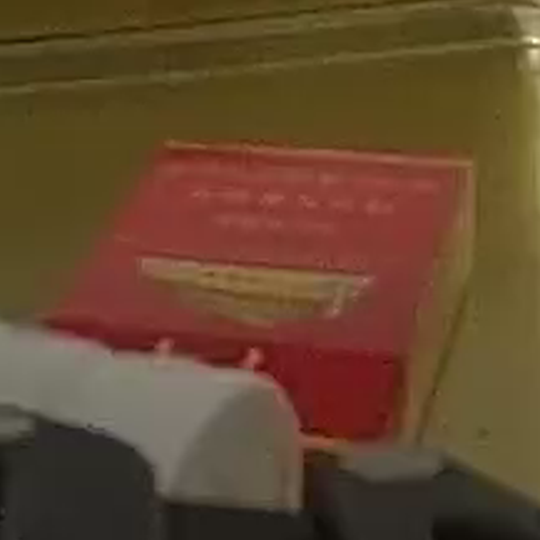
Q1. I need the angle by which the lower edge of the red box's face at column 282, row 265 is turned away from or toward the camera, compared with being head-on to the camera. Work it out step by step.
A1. Normal (right, down, forward): (-0.02, -0.86, -0.50)
Result: 60° toward the camera.

